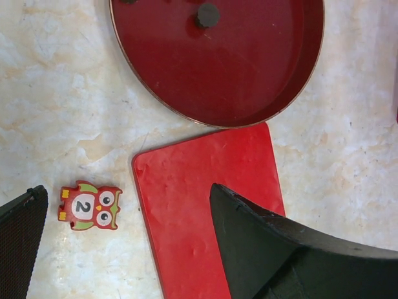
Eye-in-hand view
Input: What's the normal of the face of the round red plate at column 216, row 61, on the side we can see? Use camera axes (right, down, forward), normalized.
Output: [0.48, 0.00, -0.88]
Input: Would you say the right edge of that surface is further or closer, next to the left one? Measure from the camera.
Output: Further.
